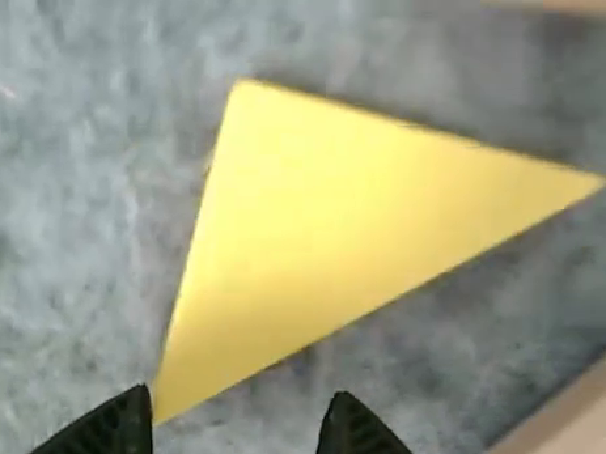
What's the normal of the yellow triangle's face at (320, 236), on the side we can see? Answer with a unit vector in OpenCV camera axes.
(0.13, 0.25, -0.96)
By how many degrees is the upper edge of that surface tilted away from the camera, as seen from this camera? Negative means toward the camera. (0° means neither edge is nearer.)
-15
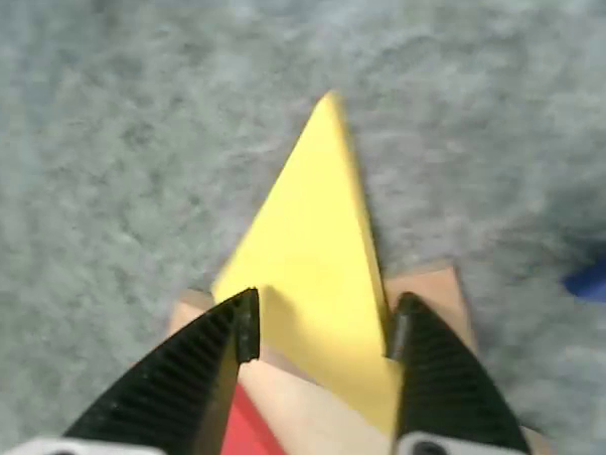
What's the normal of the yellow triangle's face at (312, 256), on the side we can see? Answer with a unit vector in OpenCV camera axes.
(-0.33, 0.37, -0.87)
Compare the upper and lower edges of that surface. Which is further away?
the lower edge
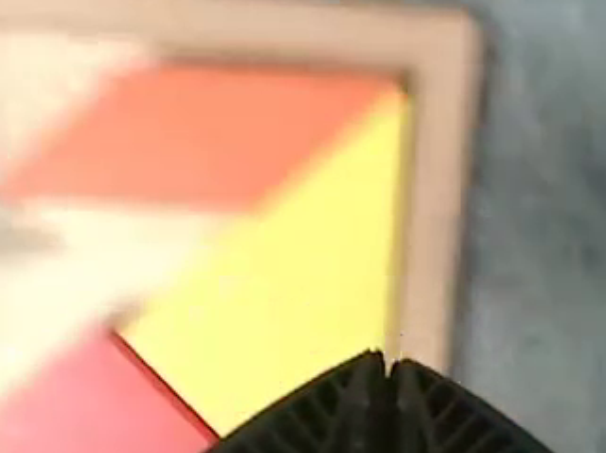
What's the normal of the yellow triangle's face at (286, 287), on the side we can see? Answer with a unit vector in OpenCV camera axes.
(-0.20, 0.05, -0.98)
